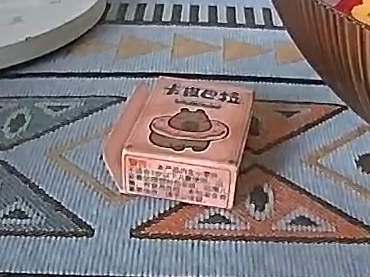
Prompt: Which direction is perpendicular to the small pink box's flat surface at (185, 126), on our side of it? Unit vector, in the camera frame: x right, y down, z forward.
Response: [0.02, -0.82, -0.58]

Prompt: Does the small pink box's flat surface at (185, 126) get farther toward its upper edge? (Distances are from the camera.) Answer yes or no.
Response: Yes

